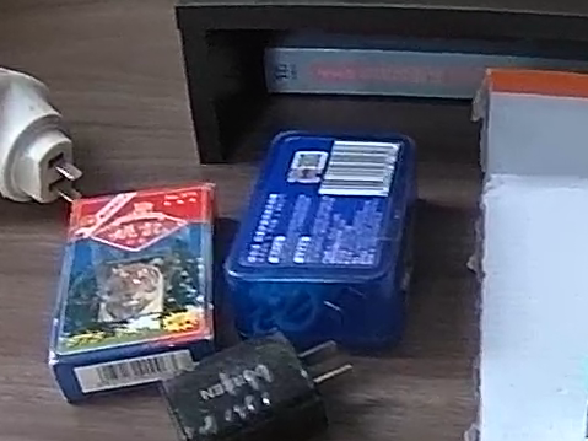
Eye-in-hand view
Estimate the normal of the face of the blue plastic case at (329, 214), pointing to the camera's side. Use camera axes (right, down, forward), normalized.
(-0.11, -0.80, -0.59)
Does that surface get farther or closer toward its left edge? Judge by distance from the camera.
farther
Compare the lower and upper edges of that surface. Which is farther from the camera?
upper
